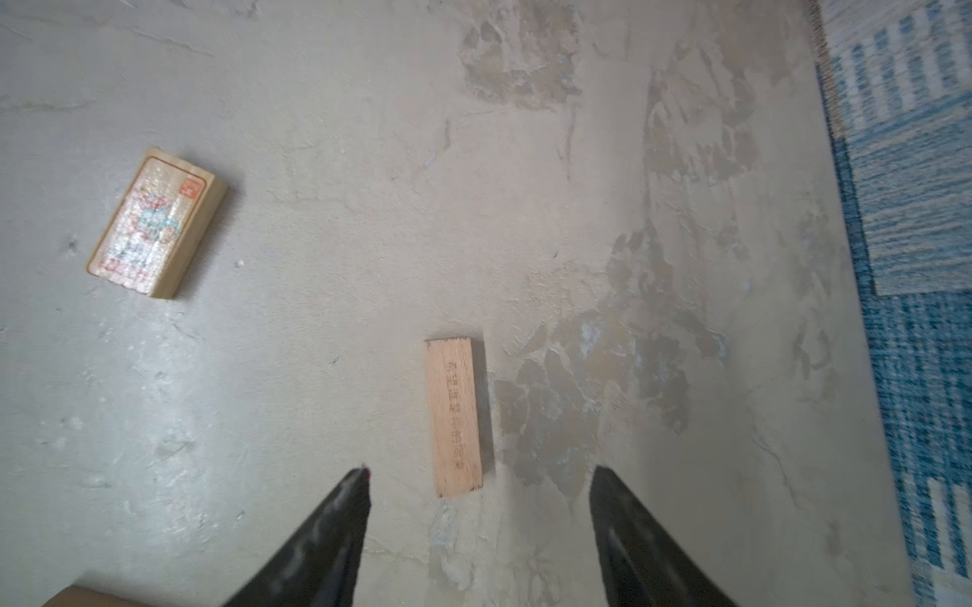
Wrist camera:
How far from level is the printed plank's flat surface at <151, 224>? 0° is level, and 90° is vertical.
0°
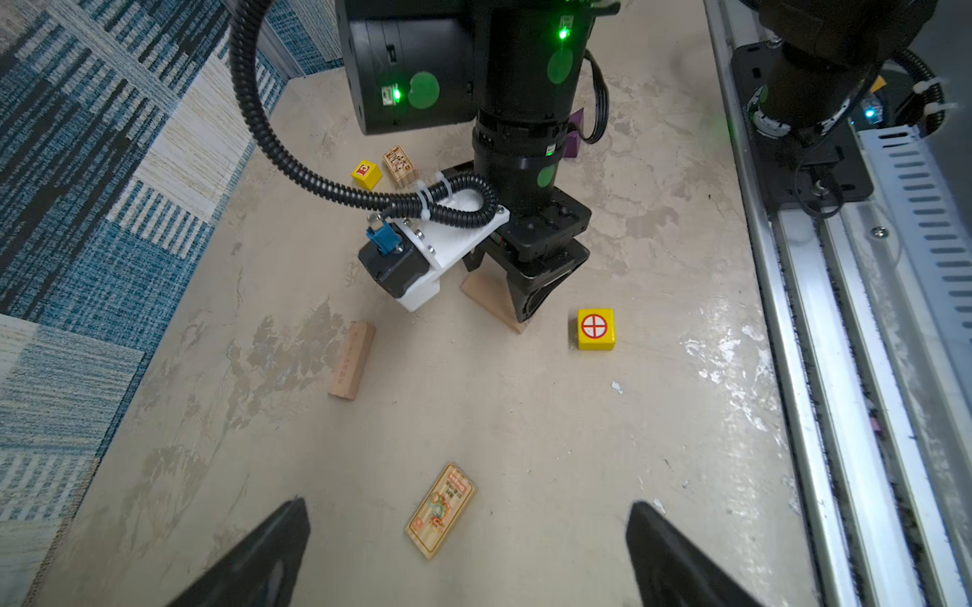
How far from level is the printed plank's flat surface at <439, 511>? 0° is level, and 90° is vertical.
0°
